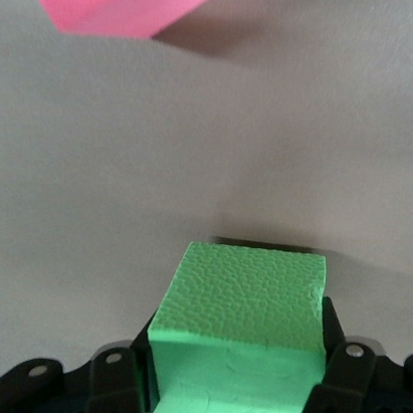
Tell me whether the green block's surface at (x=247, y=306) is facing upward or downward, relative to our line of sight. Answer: Upward.
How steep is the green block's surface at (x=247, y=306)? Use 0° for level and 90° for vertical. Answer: 87°.
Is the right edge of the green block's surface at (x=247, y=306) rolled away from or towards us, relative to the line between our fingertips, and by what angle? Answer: Away from us by 6°.
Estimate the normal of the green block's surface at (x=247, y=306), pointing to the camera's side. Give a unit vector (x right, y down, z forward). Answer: [0.02, -0.90, -0.44]
